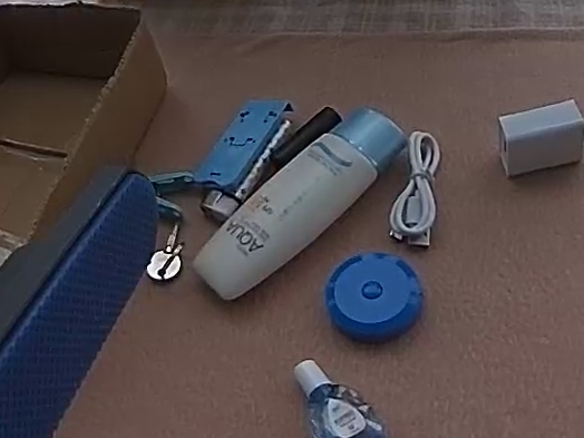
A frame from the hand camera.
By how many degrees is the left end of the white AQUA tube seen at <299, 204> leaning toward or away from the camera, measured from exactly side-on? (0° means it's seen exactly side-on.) Toward by 13 degrees
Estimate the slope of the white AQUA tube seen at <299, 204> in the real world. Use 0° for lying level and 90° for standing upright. 3 degrees
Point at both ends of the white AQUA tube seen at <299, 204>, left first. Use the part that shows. <205, 286> and <393, 121>
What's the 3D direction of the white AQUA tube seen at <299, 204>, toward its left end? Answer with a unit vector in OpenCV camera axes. x=-0.73, y=0.65, z=-0.20
